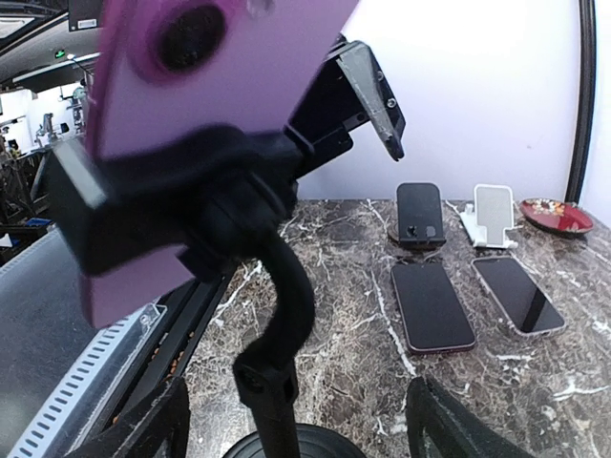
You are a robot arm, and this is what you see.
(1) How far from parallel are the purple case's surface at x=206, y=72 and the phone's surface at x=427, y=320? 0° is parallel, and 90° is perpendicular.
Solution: 61°.
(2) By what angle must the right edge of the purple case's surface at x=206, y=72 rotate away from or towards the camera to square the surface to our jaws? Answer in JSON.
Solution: {"turn": "towards", "degrees": 46}
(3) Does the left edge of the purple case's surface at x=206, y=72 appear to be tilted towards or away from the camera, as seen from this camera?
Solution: Towards.
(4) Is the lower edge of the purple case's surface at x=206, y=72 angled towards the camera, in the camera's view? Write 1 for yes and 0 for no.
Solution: 0
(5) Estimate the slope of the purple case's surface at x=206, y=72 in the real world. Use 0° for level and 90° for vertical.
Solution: 61°.
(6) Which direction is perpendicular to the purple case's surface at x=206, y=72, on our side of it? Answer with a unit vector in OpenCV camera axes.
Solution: [0.73, 0.63, -0.27]
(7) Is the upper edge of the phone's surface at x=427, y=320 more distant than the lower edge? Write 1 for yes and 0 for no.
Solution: 1
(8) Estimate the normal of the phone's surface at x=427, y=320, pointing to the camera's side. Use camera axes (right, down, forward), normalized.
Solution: [-0.09, -0.89, -0.46]
